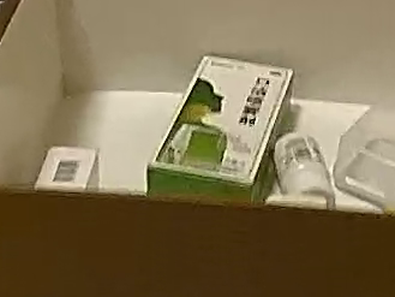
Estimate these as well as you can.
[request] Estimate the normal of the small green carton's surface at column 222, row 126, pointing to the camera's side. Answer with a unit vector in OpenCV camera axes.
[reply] x=0.01, y=-0.79, z=-0.61
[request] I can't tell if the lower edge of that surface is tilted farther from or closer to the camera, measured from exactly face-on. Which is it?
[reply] Closer to the camera
